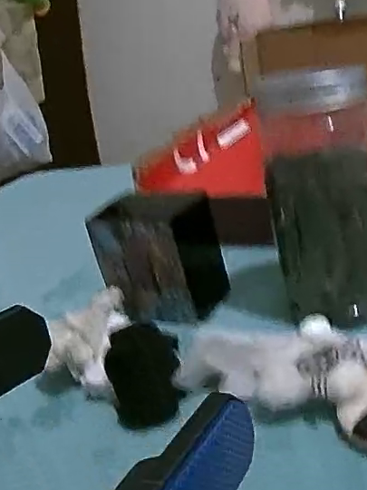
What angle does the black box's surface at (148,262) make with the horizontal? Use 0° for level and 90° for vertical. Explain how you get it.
Normal (right, down, forward): [-0.53, 0.44, -0.73]
Up: [-0.24, -0.90, -0.36]
Result: 90 deg
